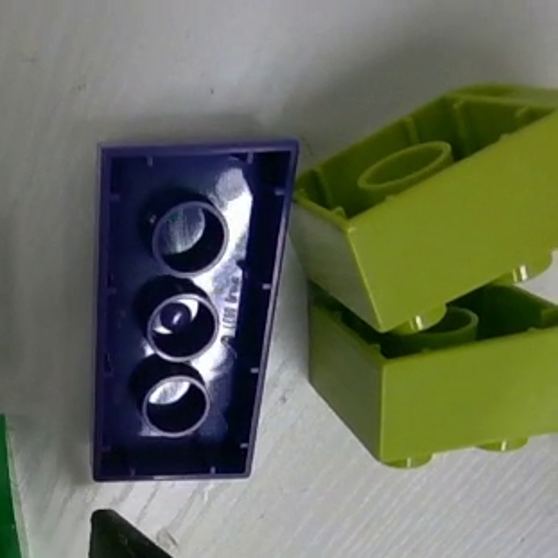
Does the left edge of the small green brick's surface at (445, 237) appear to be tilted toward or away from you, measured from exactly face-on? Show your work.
Normal (right, down, forward): x=0.32, y=0.29, z=-0.90
Result: toward
